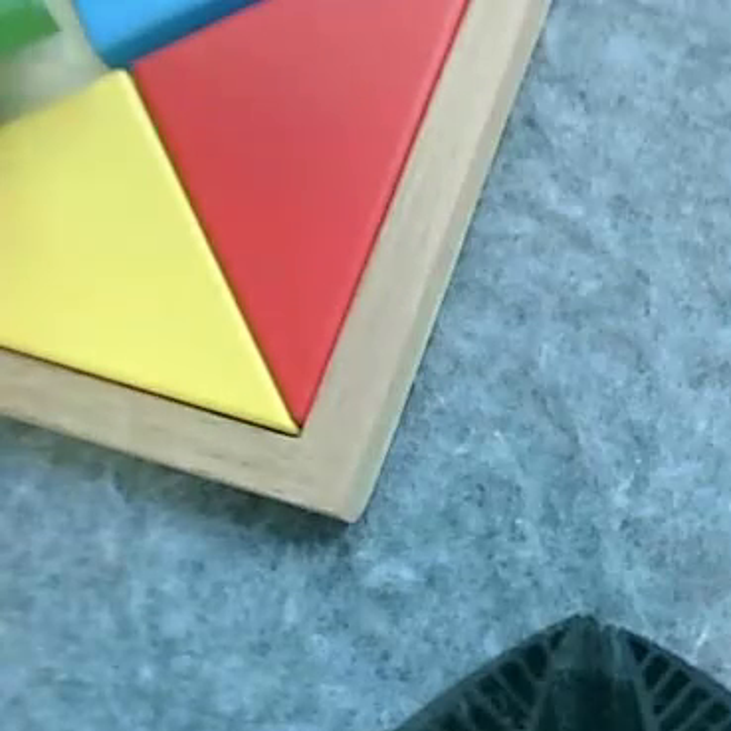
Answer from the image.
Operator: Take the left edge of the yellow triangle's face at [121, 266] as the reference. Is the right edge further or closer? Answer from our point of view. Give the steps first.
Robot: Normal (right, down, forward): [-0.30, -0.28, -0.91]
Result: closer
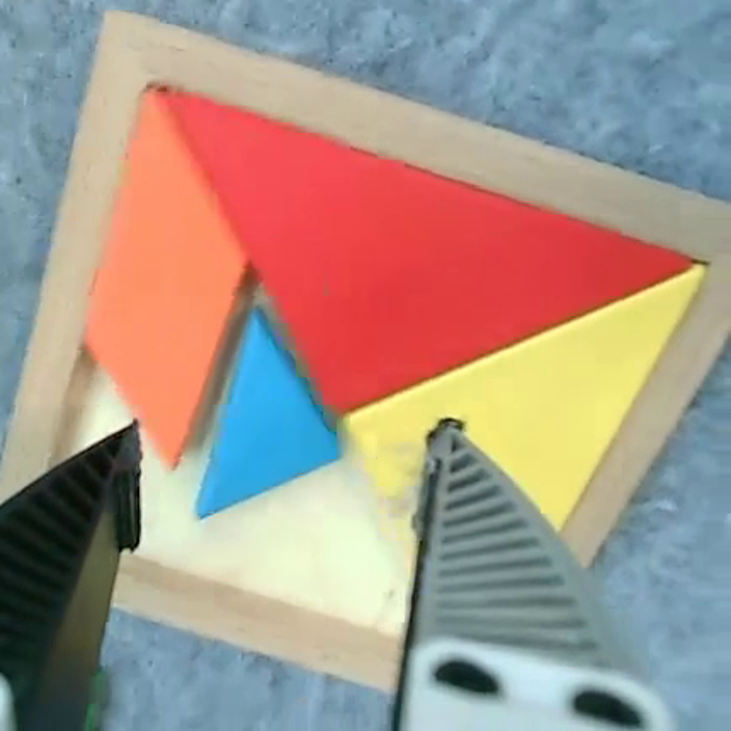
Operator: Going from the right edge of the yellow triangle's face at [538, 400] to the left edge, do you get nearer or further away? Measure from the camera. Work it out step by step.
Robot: Normal (right, down, forward): [0.12, 0.42, -0.90]
Result: nearer
